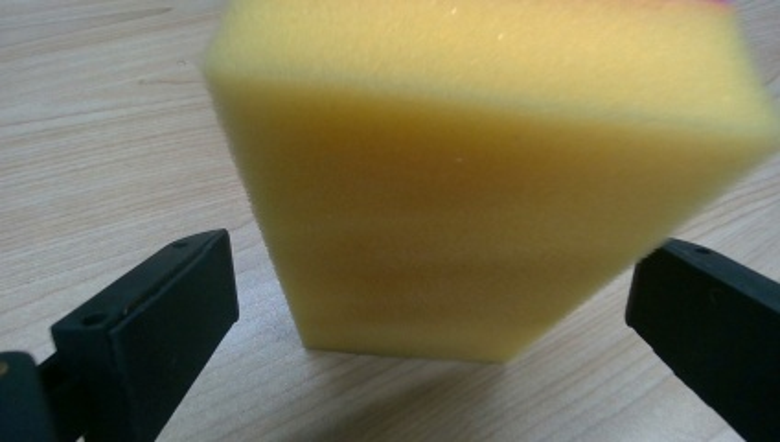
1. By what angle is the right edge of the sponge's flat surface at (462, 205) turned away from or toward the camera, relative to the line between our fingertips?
Toward the camera by 4°
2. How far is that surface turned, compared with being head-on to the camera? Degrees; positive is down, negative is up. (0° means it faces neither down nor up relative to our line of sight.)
54
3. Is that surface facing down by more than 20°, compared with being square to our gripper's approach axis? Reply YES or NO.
YES
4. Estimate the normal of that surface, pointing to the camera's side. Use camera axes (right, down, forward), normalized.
x=-0.06, y=0.83, z=-0.55
